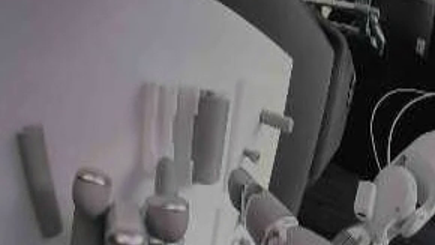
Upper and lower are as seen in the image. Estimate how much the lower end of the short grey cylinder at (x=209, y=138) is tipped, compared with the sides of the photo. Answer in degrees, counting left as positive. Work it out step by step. Ends: lower (x=203, y=184); upper (x=215, y=93)
Result: 7
